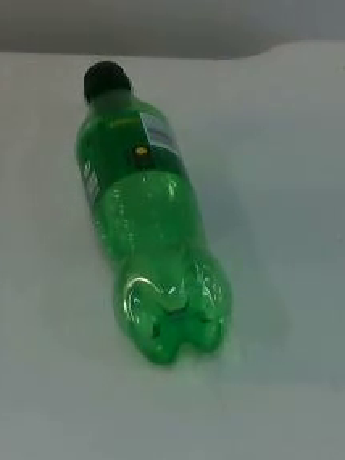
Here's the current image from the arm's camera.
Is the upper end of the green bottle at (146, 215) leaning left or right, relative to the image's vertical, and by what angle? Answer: left by 16°
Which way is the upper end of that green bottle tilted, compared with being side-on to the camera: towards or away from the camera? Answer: away
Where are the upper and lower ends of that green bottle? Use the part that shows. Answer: (101, 62) and (188, 358)
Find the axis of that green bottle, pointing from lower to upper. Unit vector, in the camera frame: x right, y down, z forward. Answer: [-0.22, -0.68, 0.70]
